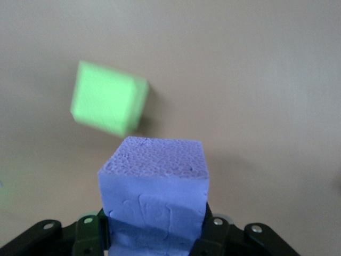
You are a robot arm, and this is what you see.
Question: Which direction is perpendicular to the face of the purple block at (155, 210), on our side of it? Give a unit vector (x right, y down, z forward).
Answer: [-0.04, 0.29, -0.96]

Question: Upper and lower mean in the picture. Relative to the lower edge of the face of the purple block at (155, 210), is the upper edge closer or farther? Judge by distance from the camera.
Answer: Closer.

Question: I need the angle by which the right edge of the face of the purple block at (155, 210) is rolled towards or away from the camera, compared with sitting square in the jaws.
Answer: 2° towards the camera.

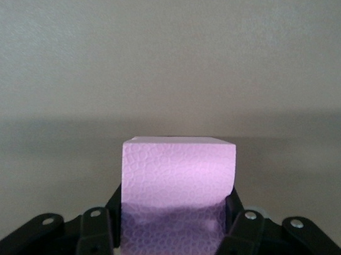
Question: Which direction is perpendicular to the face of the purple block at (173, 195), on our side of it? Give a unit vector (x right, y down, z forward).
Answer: [0.04, 0.09, -0.99]

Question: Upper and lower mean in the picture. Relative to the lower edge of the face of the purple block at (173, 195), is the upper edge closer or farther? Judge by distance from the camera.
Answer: Closer.

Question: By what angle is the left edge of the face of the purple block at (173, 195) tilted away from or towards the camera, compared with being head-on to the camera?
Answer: 4° towards the camera.

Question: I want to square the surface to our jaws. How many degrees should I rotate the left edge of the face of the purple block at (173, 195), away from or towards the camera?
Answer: Turn it 8° away from the camera.

